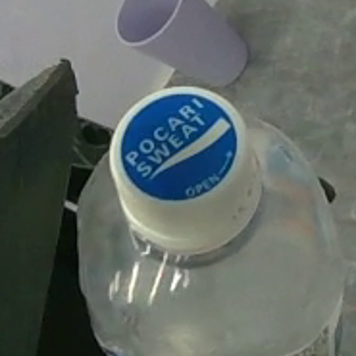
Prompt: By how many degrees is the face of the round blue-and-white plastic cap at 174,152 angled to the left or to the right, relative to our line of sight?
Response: 6 deg to the left

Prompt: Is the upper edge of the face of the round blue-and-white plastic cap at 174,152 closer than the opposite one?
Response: no

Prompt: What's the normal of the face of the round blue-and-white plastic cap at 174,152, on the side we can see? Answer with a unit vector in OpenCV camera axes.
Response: (-0.09, -0.39, -0.92)

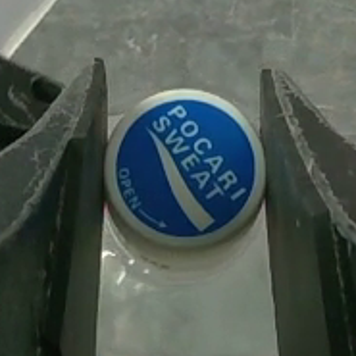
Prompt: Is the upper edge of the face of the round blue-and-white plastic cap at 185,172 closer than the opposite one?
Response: no

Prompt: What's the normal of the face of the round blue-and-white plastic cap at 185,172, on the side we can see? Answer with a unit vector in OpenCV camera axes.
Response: (0.03, -0.22, -0.98)

